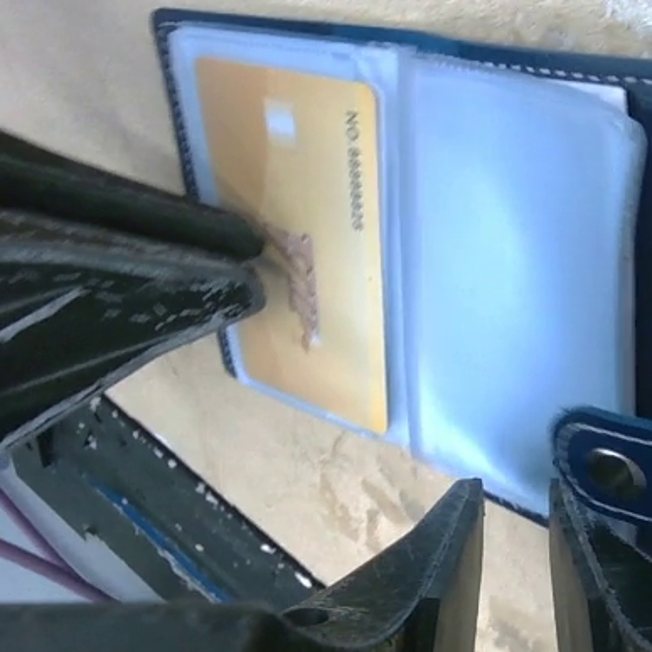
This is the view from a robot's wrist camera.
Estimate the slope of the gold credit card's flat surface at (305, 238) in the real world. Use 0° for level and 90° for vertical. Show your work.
Normal (right, down, forward): (-0.70, 0.36, -0.62)
Up: (-0.71, 0.34, -0.61)
Result: 2°

